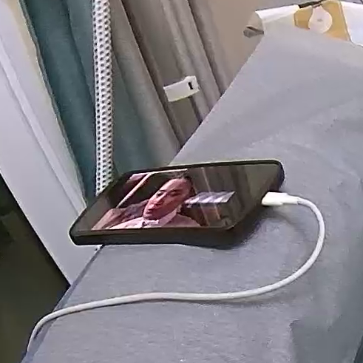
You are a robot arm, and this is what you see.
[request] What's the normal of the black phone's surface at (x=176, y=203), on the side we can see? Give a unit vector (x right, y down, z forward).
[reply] (-0.38, -0.81, -0.45)
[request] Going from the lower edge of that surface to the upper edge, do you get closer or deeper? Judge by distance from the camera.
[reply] deeper
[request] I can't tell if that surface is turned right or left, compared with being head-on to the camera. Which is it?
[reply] left
